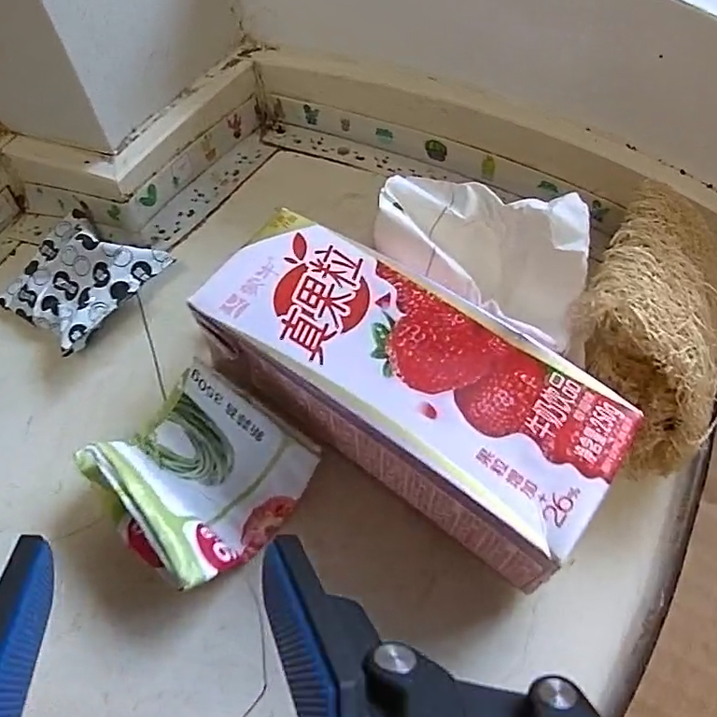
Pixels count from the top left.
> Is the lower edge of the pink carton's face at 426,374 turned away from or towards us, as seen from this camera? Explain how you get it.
Normal (right, down, forward): [-0.04, -0.52, -0.85]
Result: towards
